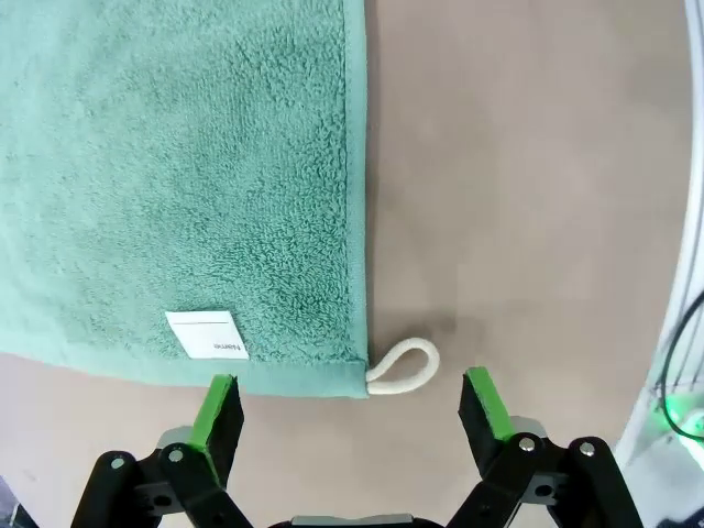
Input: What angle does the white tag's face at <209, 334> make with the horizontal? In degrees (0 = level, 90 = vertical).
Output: 0 degrees
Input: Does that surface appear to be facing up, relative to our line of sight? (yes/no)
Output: No
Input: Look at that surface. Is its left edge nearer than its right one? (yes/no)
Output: No
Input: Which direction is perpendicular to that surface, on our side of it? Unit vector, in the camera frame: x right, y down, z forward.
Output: x=-0.11, y=0.33, z=-0.94
